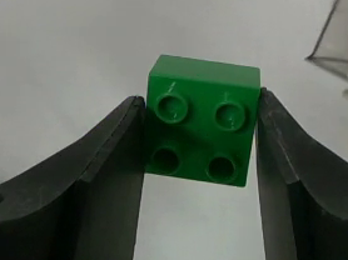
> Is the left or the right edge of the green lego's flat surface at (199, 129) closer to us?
the right edge
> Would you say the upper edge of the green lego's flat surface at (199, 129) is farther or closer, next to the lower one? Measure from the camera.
closer
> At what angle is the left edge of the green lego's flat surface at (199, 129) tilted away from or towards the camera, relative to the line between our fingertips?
6° away from the camera
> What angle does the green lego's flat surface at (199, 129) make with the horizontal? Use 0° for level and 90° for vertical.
38°
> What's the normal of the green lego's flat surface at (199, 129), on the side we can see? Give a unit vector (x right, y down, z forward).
[-0.19, 0.44, -0.88]
